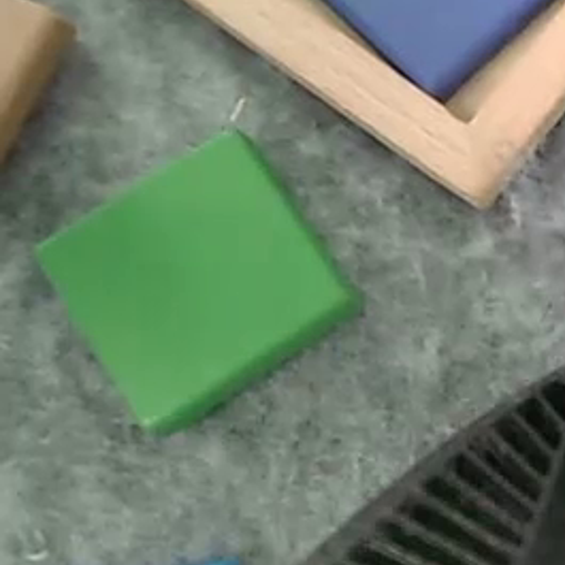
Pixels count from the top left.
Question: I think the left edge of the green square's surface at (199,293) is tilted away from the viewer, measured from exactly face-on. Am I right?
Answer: Yes.

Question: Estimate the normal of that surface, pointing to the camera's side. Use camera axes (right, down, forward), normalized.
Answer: x=-0.30, y=-0.13, z=-0.95

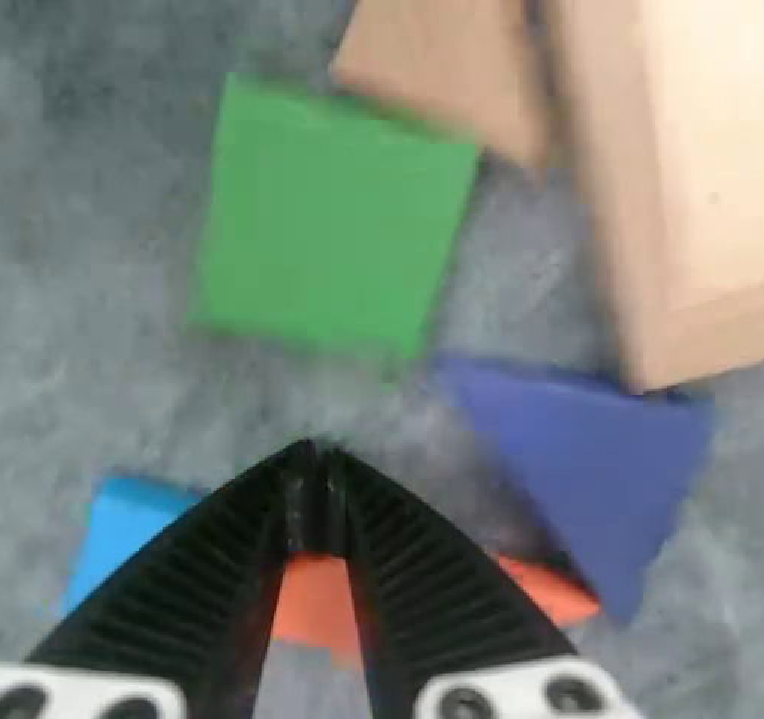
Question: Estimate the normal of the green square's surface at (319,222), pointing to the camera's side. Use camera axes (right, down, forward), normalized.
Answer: x=0.10, y=0.37, z=-0.92

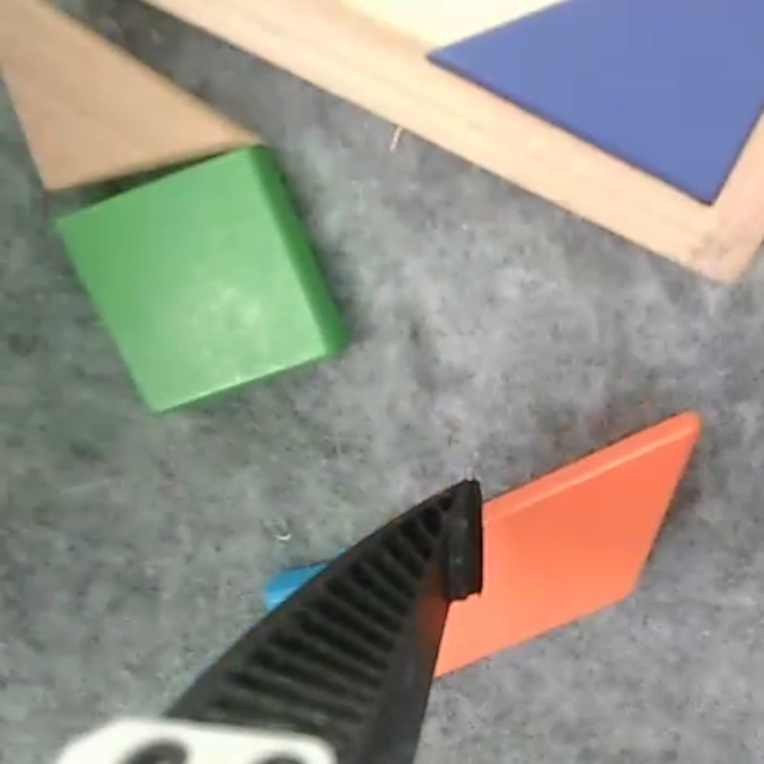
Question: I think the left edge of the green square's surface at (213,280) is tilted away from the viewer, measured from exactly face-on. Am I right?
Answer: Yes.

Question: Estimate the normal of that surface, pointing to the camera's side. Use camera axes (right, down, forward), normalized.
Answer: x=-0.18, y=0.28, z=-0.94

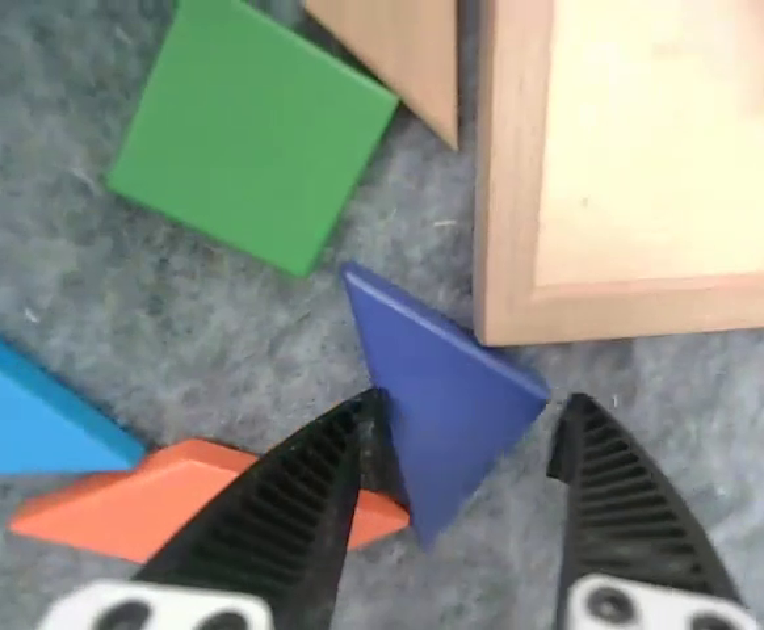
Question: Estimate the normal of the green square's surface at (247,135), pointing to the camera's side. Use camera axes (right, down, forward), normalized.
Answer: x=0.17, y=0.35, z=-0.92

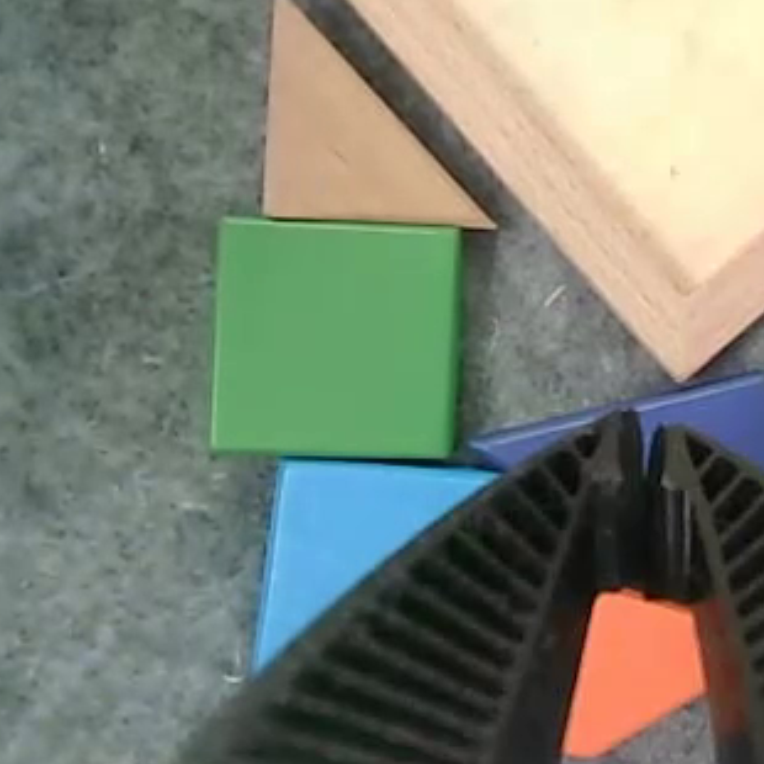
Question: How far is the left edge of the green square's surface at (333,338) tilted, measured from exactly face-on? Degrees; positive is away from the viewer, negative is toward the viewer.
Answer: 11

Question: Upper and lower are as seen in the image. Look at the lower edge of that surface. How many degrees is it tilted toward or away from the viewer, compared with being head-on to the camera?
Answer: 0 degrees.

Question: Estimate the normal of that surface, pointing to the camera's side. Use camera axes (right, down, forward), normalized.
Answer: x=-0.15, y=0.04, z=-0.99

